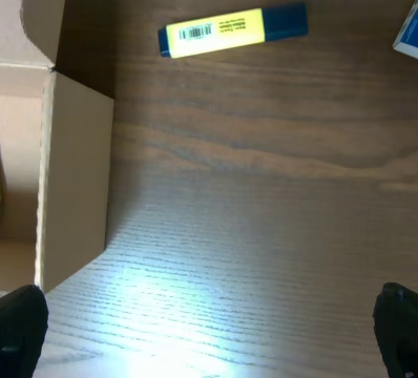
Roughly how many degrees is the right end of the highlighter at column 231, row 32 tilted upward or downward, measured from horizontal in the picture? Upward by 8 degrees.
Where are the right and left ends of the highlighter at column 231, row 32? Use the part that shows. column 308, row 21 and column 159, row 43
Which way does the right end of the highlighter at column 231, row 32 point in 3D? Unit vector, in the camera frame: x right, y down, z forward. [0.99, -0.09, -0.12]
